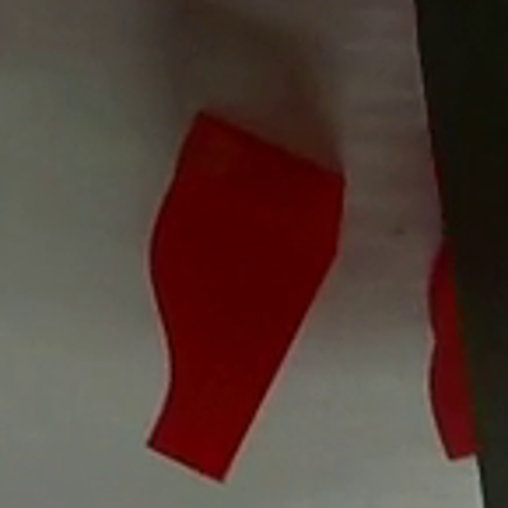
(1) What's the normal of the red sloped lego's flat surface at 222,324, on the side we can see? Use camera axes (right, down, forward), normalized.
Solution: (-0.13, 0.50, -0.86)
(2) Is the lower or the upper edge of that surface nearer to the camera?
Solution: upper
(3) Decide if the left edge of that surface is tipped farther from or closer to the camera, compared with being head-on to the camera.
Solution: farther
